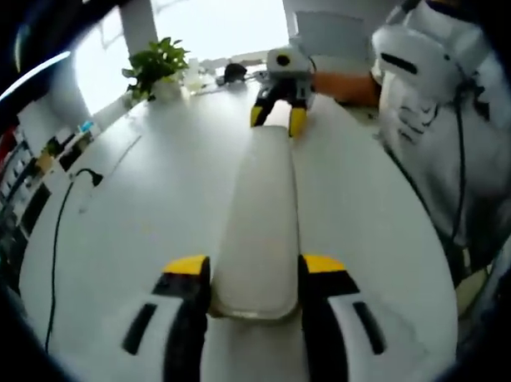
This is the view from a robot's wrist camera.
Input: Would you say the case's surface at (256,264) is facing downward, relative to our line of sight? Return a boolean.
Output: False
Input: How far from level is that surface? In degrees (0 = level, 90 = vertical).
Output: 6°.
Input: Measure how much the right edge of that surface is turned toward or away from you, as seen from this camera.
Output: 3° toward.
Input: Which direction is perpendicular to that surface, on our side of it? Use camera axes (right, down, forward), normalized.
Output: (-0.06, -0.72, -0.69)
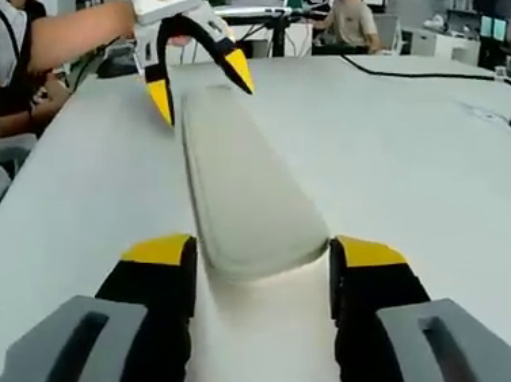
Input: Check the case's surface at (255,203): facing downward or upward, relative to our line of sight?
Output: Up.
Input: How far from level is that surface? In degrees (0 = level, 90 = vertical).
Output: 3°.
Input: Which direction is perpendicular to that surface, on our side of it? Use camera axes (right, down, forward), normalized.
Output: (-0.06, -0.80, -0.60)
